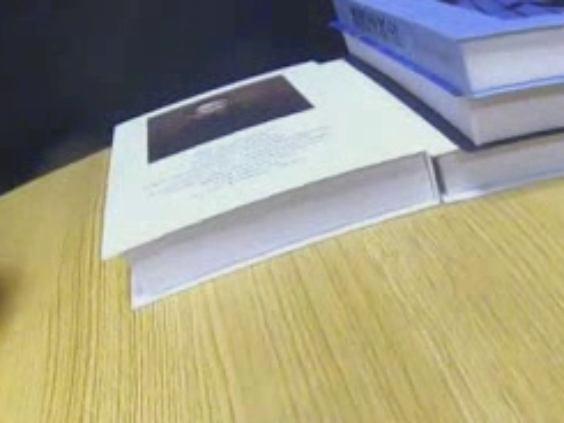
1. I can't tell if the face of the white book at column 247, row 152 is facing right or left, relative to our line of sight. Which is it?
Left.
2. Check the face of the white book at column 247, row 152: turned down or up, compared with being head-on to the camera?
Up.
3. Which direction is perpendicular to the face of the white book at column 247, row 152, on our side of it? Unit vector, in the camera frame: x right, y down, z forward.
(-0.31, -0.85, -0.44)
